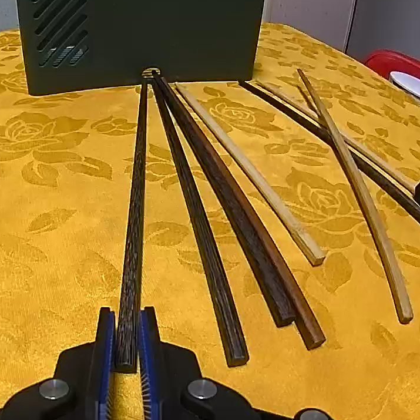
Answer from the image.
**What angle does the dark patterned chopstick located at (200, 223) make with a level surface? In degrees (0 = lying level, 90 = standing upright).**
1°.

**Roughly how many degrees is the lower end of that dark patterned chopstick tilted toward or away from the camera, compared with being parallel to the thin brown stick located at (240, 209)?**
3° toward the camera.

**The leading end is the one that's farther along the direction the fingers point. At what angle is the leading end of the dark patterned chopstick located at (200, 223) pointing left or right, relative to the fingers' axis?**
3° left.

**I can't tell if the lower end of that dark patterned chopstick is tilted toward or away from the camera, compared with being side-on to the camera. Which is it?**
Toward the camera.

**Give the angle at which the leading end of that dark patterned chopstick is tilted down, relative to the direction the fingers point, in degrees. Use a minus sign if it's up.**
-29

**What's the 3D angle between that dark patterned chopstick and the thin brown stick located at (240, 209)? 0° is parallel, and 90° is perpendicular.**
7°.

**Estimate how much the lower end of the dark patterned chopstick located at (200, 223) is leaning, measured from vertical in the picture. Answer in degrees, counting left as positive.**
-17

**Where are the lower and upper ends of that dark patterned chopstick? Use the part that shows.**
(238, 365) and (153, 83)

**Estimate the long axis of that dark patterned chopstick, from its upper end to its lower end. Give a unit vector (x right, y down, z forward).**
(0.23, 0.66, -0.72)

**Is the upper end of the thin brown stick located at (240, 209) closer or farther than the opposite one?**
Farther.

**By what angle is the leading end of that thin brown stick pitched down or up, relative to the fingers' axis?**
29° up.

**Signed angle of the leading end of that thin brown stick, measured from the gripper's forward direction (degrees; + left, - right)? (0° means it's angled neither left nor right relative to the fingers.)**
11

